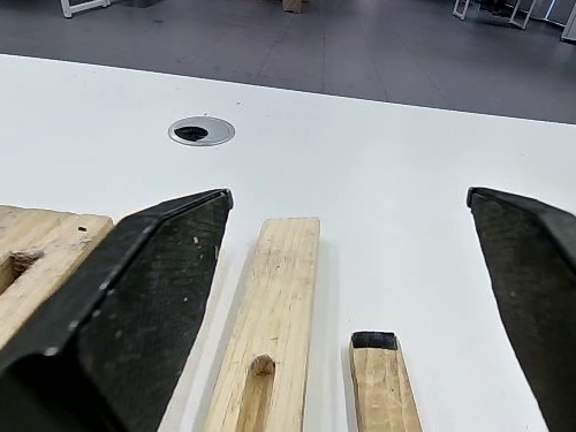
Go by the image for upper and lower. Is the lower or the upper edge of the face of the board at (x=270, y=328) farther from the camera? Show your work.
Normal (right, down, forward): x=0.01, y=-0.76, z=-0.65
Result: the upper edge
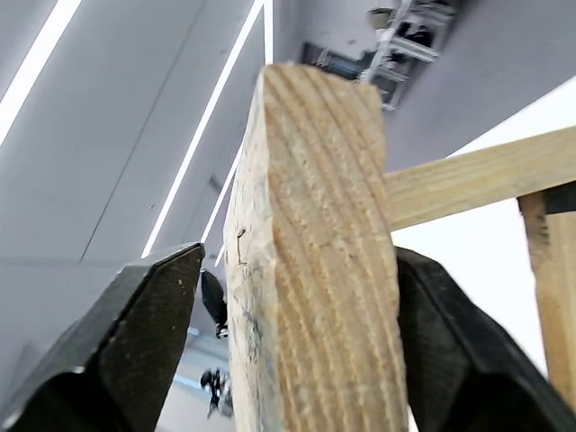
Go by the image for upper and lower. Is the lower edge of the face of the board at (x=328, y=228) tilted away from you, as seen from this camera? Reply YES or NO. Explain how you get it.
Normal (right, down, forward): x=0.16, y=-0.24, z=-0.96
Result: NO
